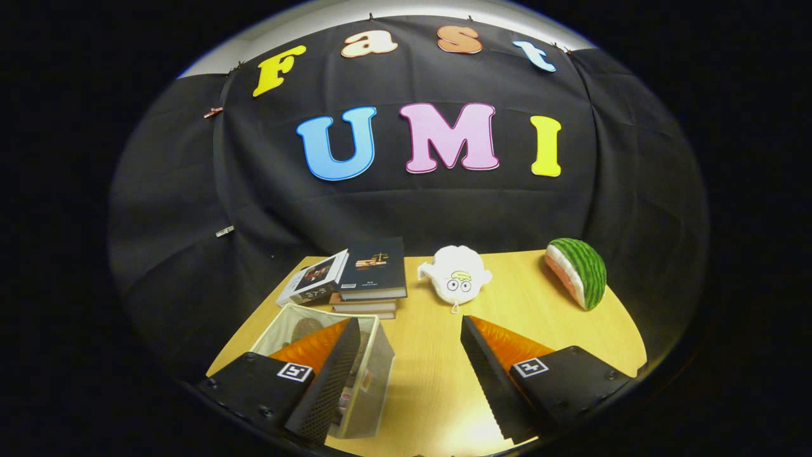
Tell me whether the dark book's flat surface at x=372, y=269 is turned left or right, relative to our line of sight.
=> left
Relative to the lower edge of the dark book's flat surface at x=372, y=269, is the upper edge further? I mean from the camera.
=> yes
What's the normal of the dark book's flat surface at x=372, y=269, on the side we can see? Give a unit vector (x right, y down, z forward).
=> (-0.10, -0.91, -0.41)
